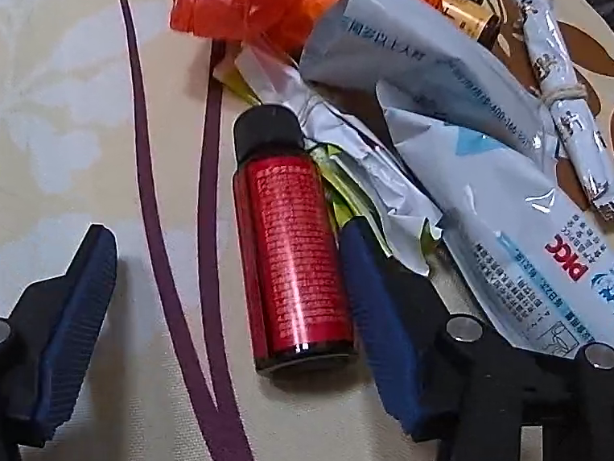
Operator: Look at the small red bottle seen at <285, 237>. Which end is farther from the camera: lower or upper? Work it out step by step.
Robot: Ends: lower <308, 367>; upper <260, 105>
Axis, upper to lower (right, down, forward): x=0.19, y=0.89, z=-0.42
Result: Upper.
